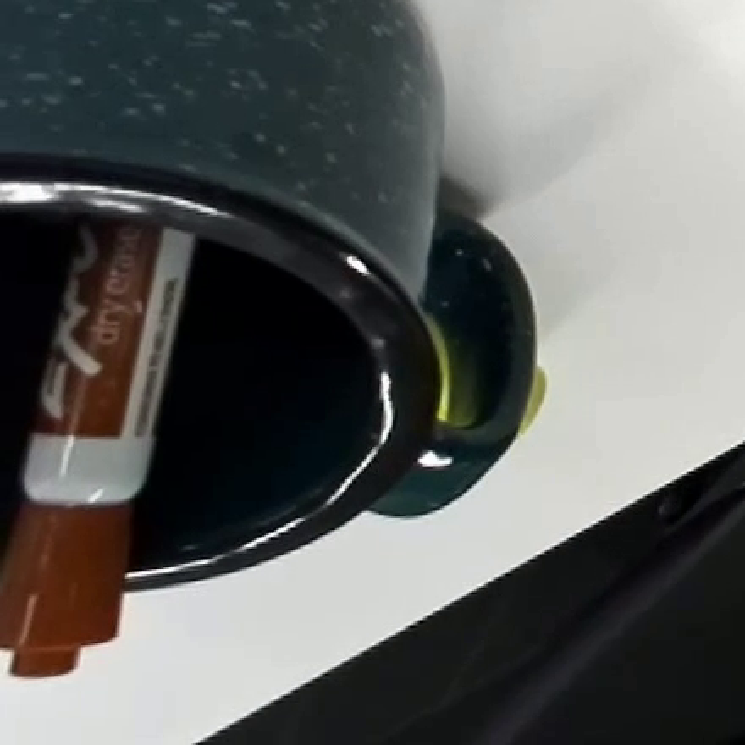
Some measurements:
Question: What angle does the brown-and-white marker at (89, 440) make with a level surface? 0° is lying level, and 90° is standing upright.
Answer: 39 deg

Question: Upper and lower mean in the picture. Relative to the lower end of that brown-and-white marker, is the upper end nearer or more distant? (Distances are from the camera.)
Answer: nearer

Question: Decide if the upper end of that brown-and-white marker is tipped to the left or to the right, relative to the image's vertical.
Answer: to the right

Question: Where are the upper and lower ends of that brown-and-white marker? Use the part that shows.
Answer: (135, 223) and (39, 677)

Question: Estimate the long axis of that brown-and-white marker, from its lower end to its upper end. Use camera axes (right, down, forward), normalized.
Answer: x=0.13, y=-0.98, z=-0.15

